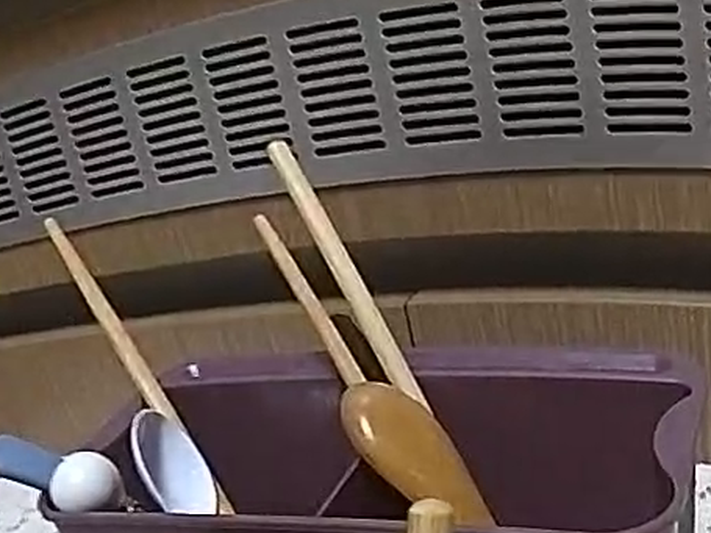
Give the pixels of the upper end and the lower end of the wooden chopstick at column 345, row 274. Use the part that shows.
column 272, row 141 and column 417, row 408
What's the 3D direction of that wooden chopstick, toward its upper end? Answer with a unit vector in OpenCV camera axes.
[-0.43, -0.81, 0.39]
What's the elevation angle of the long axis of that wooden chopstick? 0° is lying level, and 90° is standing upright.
46°
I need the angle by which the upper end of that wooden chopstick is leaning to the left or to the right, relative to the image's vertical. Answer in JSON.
{"direction": "left", "degrees": 29}
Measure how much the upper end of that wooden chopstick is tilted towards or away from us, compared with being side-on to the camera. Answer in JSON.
{"direction": "away", "degrees": 23}
